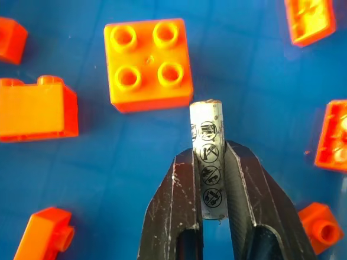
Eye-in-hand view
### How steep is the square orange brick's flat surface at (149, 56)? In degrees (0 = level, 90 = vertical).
2 degrees

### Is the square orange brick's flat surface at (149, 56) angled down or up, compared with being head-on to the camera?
up

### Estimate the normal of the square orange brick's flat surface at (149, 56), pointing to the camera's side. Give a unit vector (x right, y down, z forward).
x=-0.02, y=-0.17, z=-0.99

